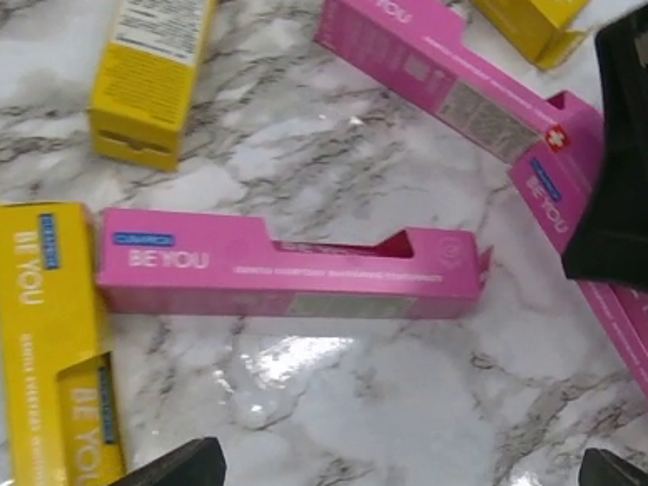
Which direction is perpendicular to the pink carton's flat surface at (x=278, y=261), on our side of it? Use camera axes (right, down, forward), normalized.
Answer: (0.17, -0.40, -0.90)
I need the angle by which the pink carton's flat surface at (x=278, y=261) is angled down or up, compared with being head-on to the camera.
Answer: Up by 22°.
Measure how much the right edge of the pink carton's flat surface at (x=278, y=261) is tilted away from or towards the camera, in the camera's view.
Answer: Away from the camera by 6°.
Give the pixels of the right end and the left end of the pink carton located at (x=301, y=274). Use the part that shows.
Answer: (x=485, y=283) and (x=97, y=264)
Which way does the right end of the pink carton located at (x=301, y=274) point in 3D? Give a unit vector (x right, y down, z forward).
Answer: (0.99, 0.05, 0.16)
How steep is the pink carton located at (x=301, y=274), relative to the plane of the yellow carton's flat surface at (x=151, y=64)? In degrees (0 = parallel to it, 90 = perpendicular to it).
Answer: 1°.
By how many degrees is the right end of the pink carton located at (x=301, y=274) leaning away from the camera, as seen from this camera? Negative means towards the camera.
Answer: 8
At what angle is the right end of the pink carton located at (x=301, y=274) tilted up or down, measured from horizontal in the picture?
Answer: Down by 3°.
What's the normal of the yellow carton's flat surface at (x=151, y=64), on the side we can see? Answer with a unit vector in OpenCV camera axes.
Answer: (0.19, -0.35, -0.92)
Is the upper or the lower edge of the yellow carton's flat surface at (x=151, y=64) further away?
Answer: The upper edge.
